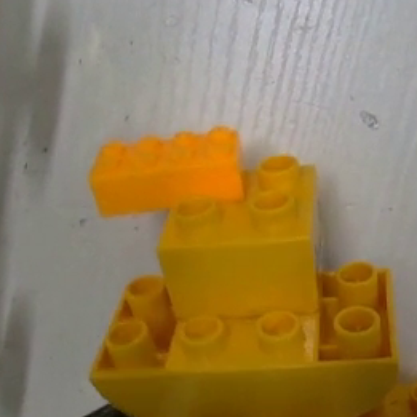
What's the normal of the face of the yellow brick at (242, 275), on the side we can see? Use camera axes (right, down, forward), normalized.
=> (-0.18, 0.41, -0.89)
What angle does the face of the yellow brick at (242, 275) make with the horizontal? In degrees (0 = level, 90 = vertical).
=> 20°
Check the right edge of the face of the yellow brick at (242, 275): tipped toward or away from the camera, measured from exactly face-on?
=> Toward
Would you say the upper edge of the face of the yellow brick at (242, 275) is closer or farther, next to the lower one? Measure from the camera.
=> Closer
